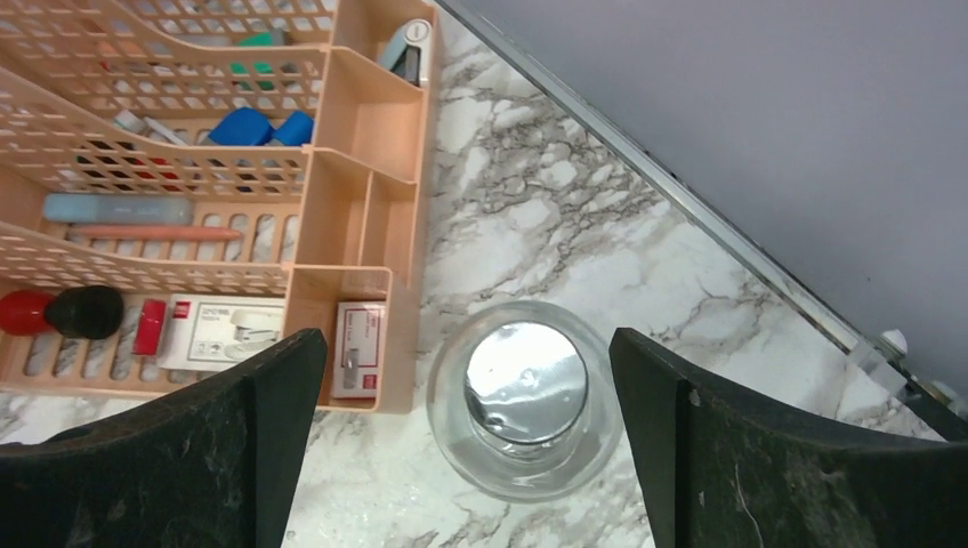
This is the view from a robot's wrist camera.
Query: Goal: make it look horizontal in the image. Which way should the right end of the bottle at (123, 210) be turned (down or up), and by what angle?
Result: turn it 2° up
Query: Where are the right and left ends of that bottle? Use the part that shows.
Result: (192, 212) and (42, 207)
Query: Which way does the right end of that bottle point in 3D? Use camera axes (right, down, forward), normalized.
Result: (1.00, 0.03, -0.02)
